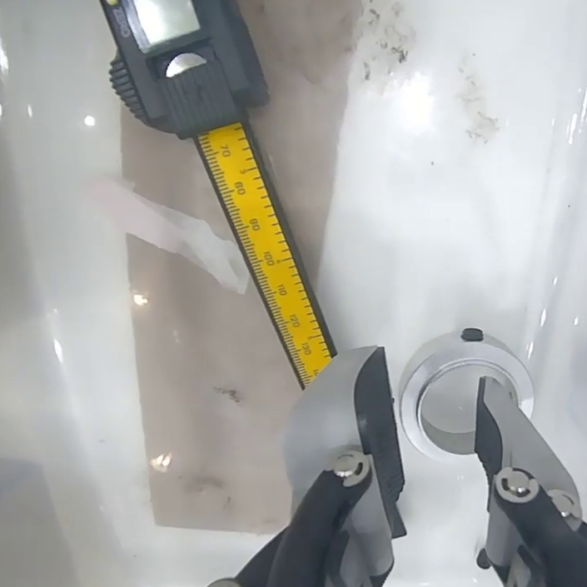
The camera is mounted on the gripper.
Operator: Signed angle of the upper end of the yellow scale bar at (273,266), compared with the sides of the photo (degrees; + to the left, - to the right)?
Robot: 22
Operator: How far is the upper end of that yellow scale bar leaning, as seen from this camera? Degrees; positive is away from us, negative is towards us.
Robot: -4
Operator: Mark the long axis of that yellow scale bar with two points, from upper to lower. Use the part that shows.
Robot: (217,128) and (320,380)
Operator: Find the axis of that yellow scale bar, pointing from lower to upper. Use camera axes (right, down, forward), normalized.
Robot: [-0.34, -0.93, -0.13]
